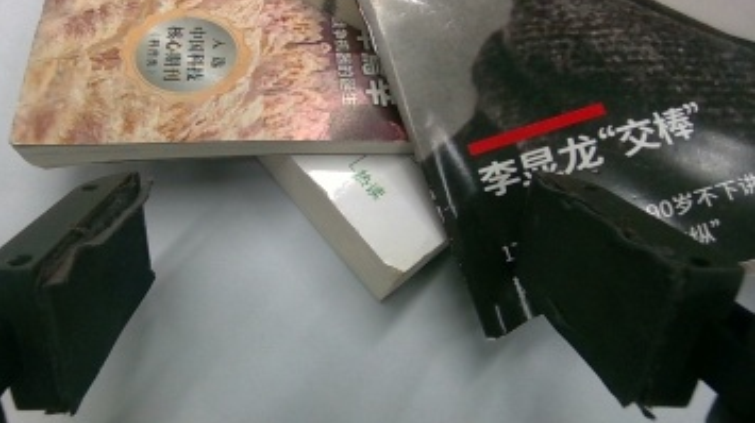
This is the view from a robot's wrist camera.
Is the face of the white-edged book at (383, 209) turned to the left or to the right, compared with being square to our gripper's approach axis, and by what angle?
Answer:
7 degrees to the right.
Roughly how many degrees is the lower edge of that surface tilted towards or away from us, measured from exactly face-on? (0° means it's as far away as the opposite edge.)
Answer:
27 degrees towards us.
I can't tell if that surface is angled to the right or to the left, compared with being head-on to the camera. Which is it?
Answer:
To the right.
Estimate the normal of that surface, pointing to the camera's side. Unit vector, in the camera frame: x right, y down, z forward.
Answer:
[0.22, -0.43, -0.87]
